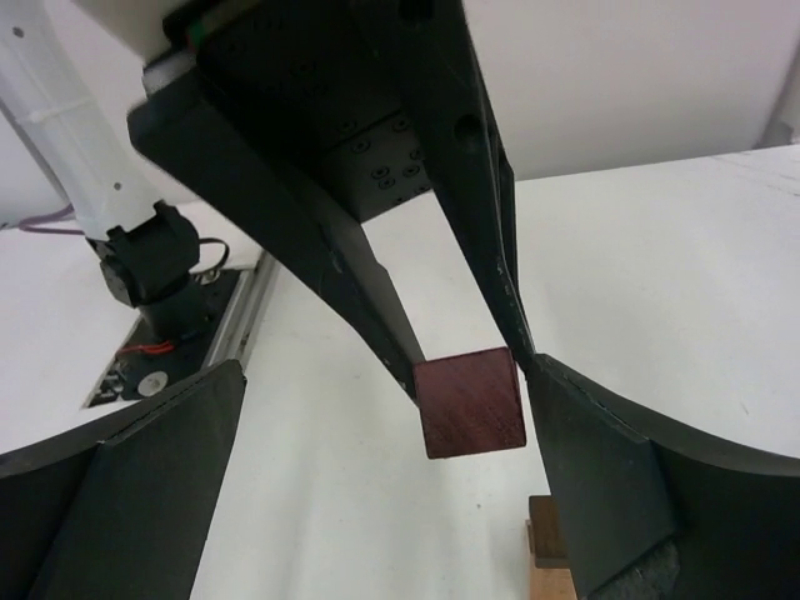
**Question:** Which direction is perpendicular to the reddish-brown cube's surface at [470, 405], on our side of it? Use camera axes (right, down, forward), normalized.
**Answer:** (-0.30, -0.17, -0.94)

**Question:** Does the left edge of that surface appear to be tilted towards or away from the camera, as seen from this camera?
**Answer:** away

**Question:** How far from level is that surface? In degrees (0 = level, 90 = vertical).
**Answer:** 39 degrees

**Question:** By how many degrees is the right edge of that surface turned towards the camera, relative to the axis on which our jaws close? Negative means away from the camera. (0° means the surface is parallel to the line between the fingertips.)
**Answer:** 17

